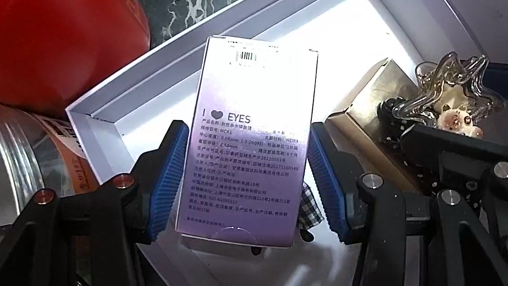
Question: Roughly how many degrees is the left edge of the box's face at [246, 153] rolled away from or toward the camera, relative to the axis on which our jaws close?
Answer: 1° away

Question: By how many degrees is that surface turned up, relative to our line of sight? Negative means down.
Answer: -3

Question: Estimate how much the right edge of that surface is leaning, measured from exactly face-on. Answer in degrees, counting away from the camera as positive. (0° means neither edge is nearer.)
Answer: 0

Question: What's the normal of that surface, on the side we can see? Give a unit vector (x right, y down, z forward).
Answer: [0.02, 0.02, -1.00]

